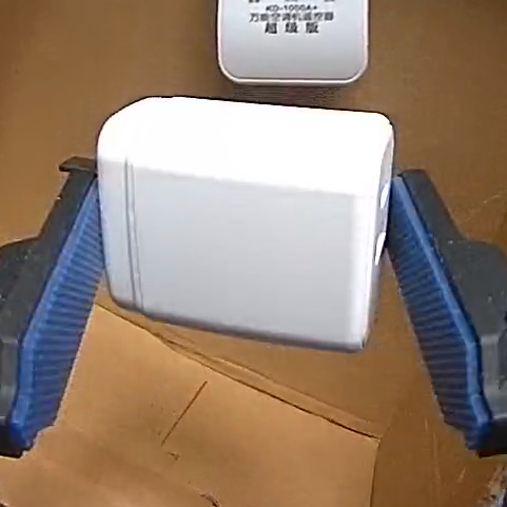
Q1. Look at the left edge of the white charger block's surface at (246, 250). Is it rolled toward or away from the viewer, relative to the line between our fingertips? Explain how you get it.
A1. Normal (right, down, forward): x=-0.19, y=0.35, z=-0.92
Line between the fingertips: x=1.00, y=0.00, z=0.01
Result: away

